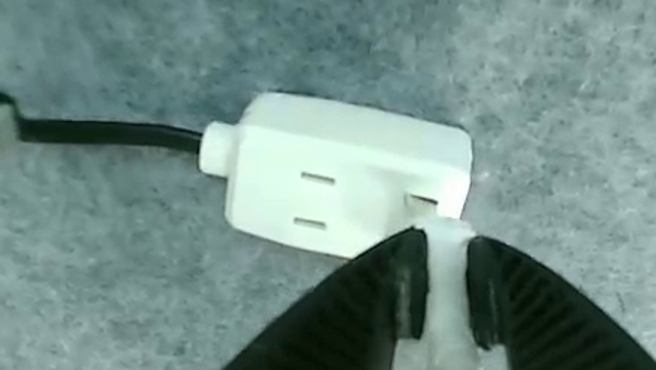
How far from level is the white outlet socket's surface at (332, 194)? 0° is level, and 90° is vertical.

5 deg

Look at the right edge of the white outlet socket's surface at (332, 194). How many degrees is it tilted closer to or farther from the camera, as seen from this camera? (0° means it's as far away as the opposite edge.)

13 deg closer

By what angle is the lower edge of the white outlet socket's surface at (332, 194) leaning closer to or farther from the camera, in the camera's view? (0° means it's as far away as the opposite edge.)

31 deg farther

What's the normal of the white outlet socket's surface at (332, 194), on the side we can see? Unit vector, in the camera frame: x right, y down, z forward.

x=-0.20, y=0.49, z=-0.85

